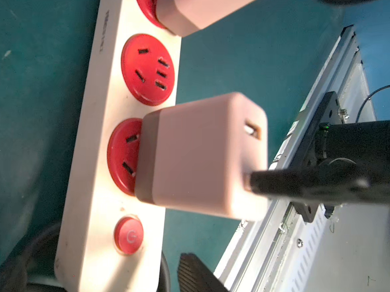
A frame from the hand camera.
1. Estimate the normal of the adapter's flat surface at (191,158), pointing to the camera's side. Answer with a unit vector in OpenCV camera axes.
x=-0.51, y=-0.17, z=-0.84
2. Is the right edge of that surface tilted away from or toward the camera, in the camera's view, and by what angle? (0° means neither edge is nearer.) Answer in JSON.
{"direction": "toward", "degrees": 32}
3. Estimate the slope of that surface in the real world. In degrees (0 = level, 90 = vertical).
83°
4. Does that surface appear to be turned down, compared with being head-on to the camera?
no
